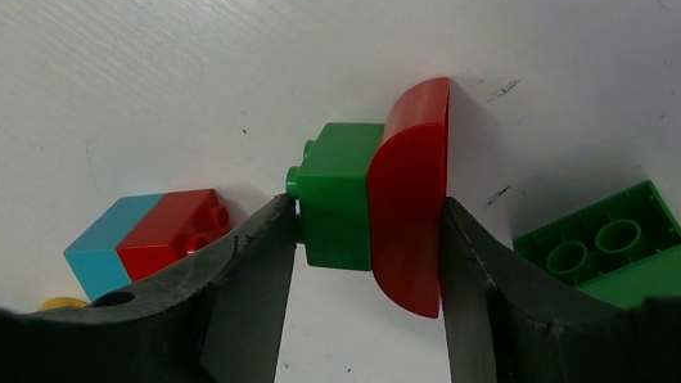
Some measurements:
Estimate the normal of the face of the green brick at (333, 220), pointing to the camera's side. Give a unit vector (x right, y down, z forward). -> [-0.25, 0.54, -0.80]
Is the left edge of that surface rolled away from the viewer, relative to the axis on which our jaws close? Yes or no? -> Yes.
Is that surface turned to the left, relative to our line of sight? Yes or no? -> Yes.
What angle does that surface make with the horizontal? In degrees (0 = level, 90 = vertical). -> 3 degrees.
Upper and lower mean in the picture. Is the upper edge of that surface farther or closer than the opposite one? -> Closer.
